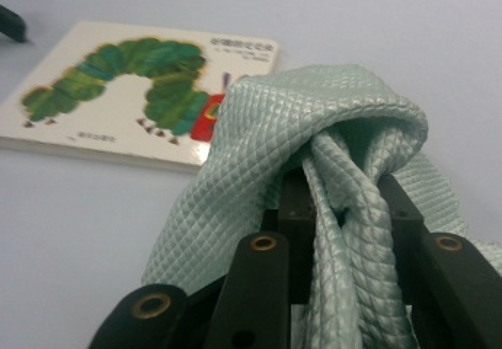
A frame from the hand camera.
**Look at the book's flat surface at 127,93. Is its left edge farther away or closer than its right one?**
Farther away

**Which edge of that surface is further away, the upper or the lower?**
The upper edge

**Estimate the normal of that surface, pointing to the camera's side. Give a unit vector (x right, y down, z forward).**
(-0.13, -0.52, -0.85)

